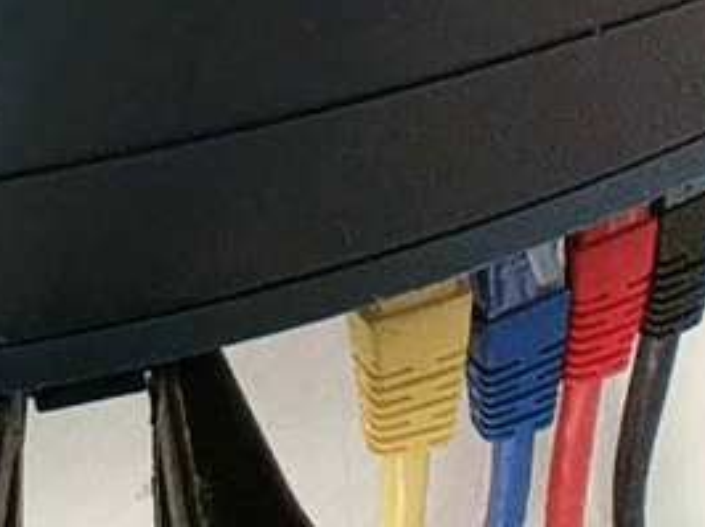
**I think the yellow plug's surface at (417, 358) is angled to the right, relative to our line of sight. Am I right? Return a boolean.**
True

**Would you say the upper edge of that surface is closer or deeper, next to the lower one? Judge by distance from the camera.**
Closer

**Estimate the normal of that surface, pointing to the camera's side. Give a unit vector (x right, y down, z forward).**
x=0.35, y=0.41, z=-0.84

